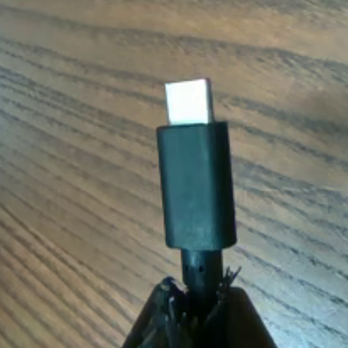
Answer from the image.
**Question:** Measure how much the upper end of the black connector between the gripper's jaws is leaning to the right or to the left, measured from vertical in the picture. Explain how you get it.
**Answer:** Ends: upper <189, 80>; lower <207, 309>
Result: To the left by 5°

